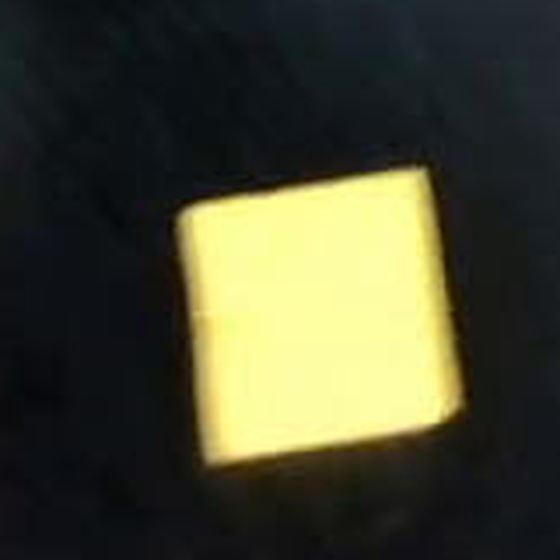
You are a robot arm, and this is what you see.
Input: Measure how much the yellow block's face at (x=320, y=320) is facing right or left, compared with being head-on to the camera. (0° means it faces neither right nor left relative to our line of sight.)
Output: 4° right.
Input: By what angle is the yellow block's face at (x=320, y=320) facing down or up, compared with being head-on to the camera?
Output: 7° up.
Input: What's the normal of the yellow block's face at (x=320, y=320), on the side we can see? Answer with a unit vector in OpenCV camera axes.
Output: x=0.04, y=-0.13, z=-0.99
